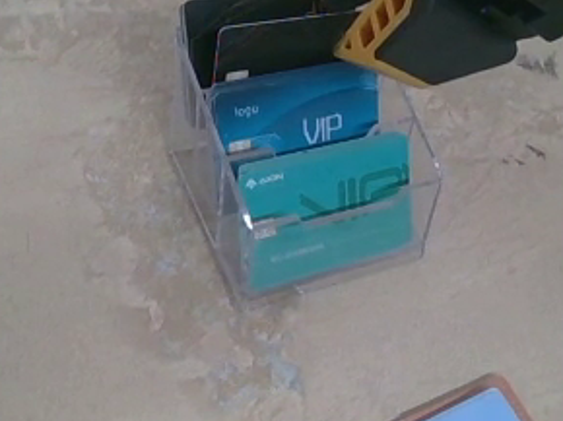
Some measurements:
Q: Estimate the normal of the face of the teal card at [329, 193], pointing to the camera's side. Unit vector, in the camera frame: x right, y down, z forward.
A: x=0.46, y=0.17, z=-0.87
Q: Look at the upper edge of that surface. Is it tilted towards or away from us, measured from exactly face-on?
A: Towards
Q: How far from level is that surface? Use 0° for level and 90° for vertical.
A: 44°
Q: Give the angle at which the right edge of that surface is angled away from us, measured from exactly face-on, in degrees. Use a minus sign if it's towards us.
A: 32
